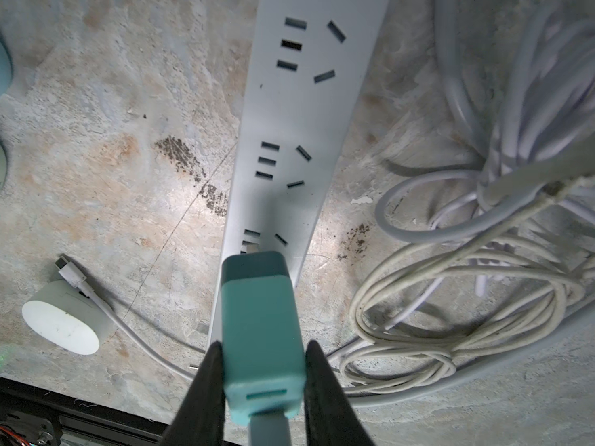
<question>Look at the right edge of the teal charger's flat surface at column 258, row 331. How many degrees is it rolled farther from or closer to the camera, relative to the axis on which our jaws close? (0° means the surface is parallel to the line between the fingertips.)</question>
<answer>Closer by 1 degree.</answer>
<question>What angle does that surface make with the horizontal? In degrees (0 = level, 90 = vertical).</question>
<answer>68 degrees.</answer>
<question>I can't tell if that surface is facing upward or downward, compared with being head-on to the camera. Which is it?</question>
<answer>Up.</answer>
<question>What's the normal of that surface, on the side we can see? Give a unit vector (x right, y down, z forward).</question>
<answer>x=0.09, y=-0.59, z=-0.80</answer>
